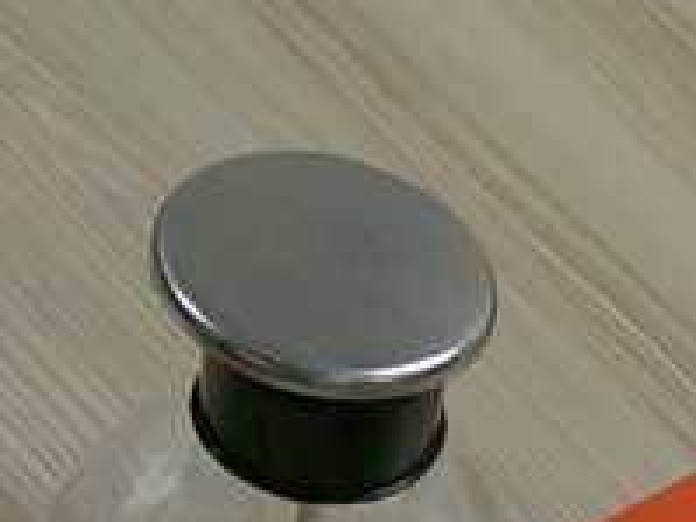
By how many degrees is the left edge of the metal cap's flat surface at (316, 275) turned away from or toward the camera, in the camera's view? 7 degrees toward
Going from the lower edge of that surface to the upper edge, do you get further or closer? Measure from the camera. further
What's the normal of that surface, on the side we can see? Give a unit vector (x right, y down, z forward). (0.10, -0.70, -0.71)
